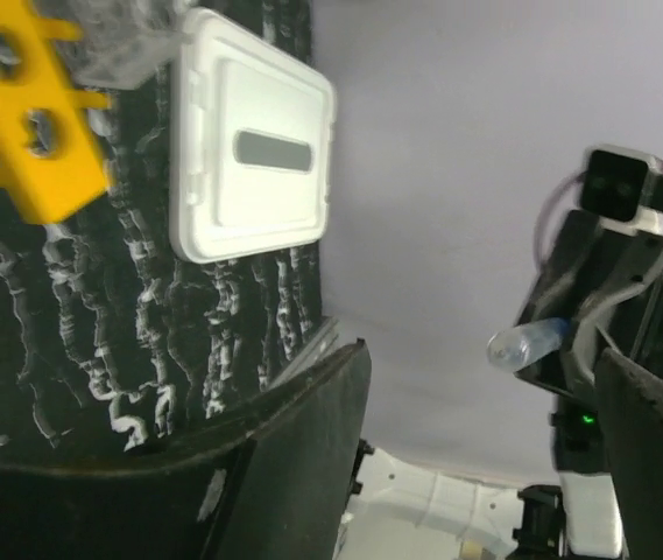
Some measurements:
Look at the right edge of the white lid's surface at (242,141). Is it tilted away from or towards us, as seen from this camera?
away from us

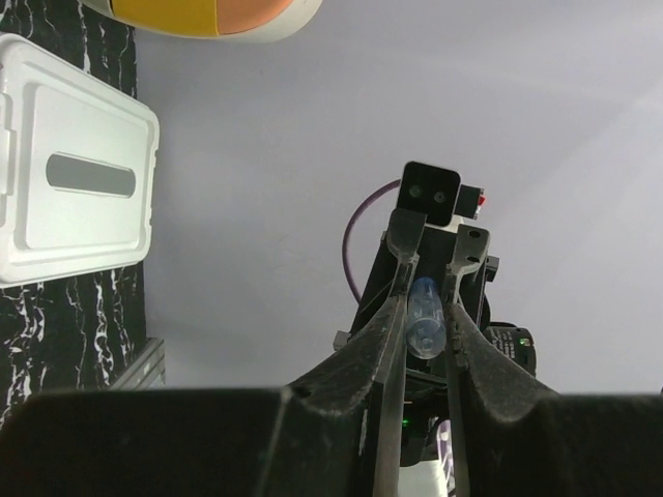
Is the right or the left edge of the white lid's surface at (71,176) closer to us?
the left edge

